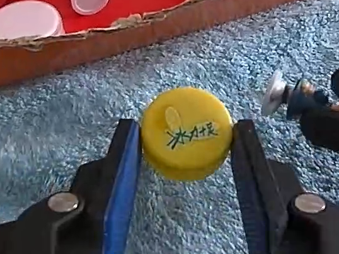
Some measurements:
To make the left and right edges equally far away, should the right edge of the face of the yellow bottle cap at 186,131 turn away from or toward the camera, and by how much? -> Turn it 4° toward the camera.
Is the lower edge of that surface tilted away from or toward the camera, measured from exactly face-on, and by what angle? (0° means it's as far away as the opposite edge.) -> 23° toward.
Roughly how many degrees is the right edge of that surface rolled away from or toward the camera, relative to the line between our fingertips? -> 2° away.
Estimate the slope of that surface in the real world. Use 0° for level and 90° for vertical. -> 7°.
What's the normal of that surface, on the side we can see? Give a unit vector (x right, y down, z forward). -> (0.02, -0.40, -0.92)
